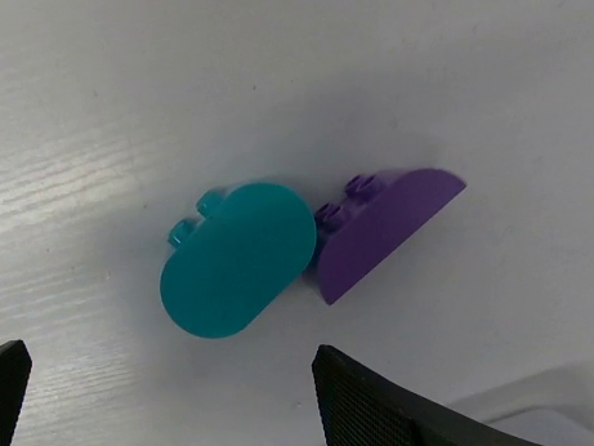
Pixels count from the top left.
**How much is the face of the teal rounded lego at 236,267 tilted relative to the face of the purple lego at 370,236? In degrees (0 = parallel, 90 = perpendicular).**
3°

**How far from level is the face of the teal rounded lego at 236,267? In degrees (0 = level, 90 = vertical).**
1°

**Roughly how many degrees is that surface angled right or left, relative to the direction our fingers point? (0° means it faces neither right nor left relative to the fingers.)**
1° left

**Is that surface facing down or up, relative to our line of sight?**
down

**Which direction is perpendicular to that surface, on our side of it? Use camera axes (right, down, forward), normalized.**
x=0.18, y=0.12, z=-0.98

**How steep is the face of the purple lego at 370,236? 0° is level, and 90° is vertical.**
3°

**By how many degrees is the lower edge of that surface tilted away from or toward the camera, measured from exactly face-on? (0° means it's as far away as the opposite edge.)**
6° away from the camera

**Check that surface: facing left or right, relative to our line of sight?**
right

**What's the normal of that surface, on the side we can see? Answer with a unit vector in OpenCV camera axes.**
x=0.17, y=0.07, z=-0.98

